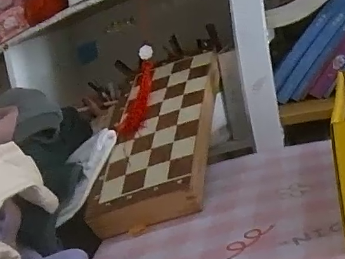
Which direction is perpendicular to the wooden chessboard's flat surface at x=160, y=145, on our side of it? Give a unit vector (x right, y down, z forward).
x=-0.37, y=-0.71, z=-0.59
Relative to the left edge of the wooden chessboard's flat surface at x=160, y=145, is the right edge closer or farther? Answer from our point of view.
Closer
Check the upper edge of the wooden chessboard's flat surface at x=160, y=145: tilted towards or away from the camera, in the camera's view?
Away
